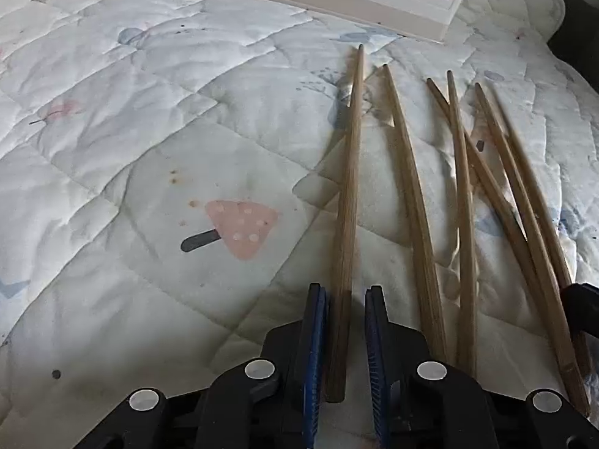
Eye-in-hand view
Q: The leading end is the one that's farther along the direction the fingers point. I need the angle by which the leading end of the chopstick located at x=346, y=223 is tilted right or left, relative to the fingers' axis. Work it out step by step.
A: Ends: upper x=360, y=44; lower x=332, y=402
Axis, lower to upper (right, down, forward): [0.14, -0.78, 0.61]
Fingers: [0.11, -0.32, 0.94]
Result: right by 4°
